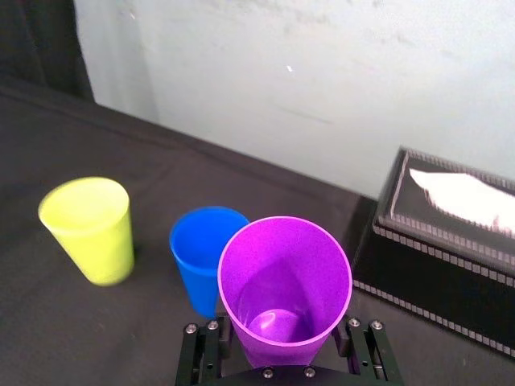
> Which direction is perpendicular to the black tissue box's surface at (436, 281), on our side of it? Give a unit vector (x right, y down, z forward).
(-0.46, 0.56, -0.69)
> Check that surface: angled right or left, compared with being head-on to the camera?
Left.
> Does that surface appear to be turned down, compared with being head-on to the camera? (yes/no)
Yes.
